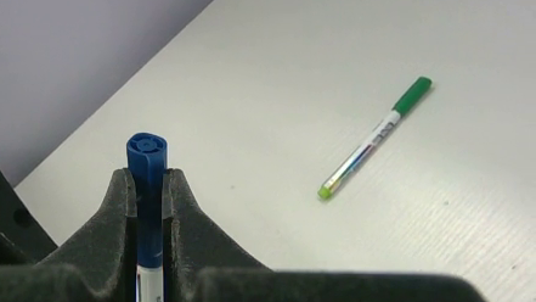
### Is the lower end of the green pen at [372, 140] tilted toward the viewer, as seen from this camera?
yes

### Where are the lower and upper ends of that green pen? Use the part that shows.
[320, 198] and [428, 78]

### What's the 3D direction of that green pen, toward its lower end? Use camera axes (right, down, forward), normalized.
[-0.66, 0.72, -0.23]

